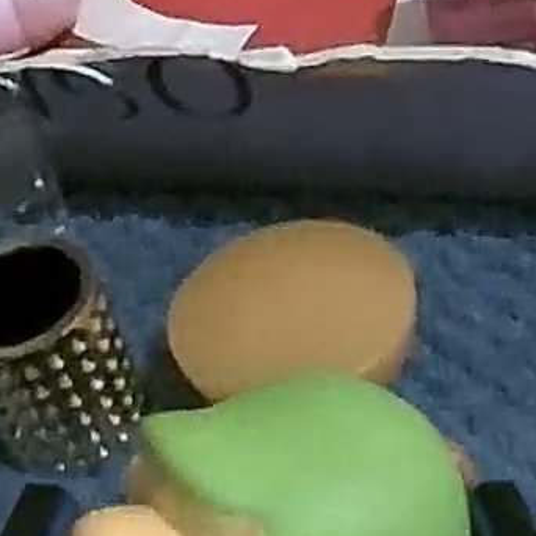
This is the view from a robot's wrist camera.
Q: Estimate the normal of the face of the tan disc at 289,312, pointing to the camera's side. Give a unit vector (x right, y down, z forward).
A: [-0.19, -0.70, -0.69]
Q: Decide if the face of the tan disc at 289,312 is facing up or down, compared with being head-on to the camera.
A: Up.
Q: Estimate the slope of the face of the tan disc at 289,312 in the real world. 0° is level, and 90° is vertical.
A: 2°.
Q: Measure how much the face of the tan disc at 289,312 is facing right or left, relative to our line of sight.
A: 14° left.
